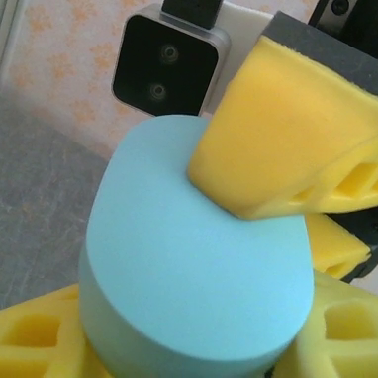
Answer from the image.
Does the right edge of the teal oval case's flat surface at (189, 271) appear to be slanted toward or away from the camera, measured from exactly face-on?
Away.
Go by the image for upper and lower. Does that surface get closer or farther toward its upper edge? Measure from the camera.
Farther.
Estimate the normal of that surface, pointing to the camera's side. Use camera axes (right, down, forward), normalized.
(0.25, -0.65, -0.72)
